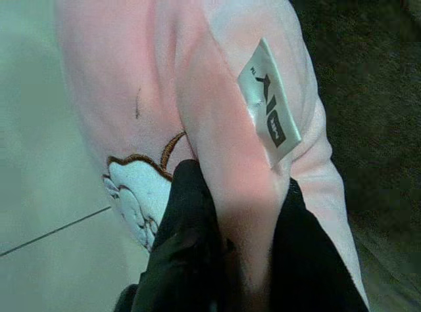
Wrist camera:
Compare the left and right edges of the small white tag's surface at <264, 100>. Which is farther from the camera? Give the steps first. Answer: Normal (right, down, forward): [-0.56, -0.02, -0.83]
Result: the left edge
